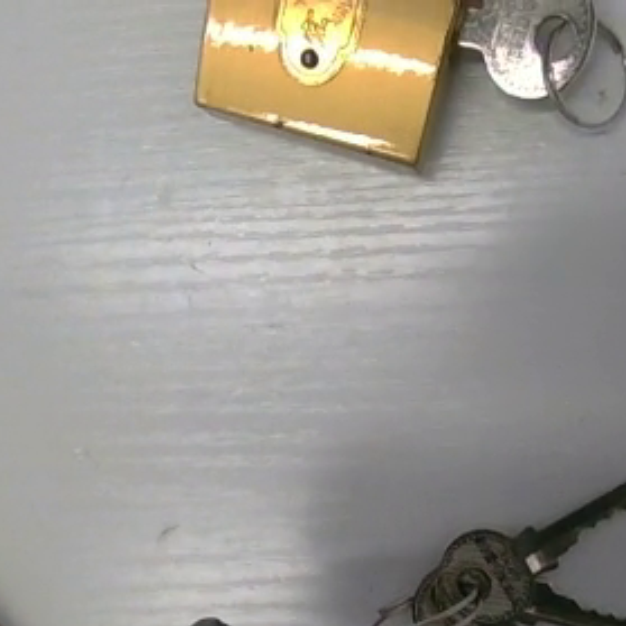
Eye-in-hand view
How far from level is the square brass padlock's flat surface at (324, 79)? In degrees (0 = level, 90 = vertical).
8°

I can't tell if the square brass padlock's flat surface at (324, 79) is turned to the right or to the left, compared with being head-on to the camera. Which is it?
left

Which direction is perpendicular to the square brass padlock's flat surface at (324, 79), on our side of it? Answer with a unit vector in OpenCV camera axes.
x=-0.25, y=0.17, z=-0.95

